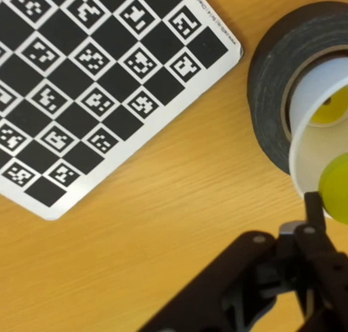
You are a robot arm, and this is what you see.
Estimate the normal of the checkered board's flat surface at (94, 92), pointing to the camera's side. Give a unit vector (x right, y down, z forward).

[-0.08, 0.46, -0.88]

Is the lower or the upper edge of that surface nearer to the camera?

upper

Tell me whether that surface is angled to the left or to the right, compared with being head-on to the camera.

left

